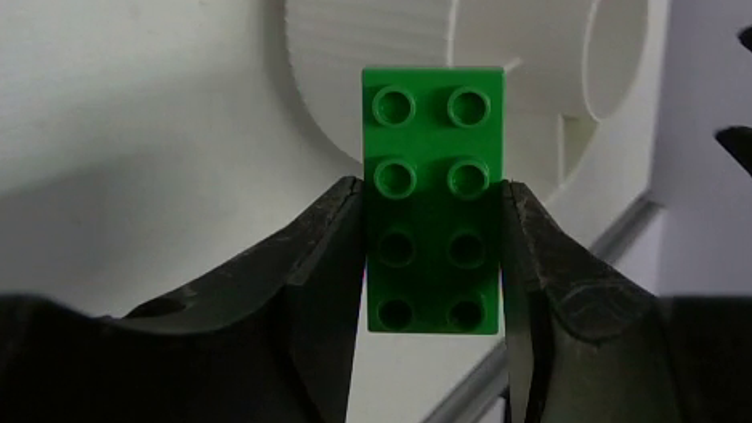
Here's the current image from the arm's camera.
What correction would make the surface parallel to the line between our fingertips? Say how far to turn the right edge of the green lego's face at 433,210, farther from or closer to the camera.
turn it closer to the camera by 3°
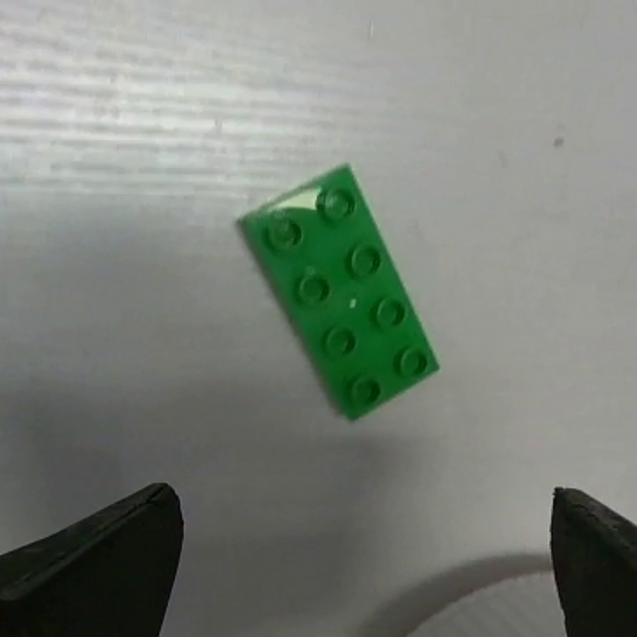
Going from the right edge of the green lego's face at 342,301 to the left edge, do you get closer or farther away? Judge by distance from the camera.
closer
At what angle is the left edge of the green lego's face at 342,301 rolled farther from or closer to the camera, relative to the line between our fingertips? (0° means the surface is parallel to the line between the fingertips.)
closer to the camera by 18°
